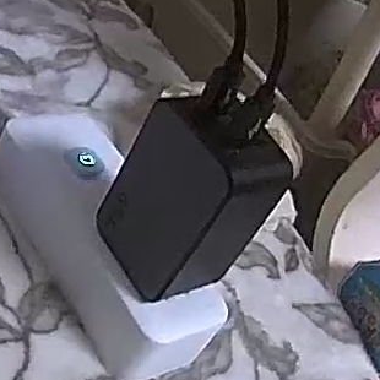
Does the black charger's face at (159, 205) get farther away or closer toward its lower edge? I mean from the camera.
Farther away
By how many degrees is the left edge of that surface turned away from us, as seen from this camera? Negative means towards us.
44
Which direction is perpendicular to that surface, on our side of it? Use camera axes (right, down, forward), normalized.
[-0.65, 0.17, -0.74]
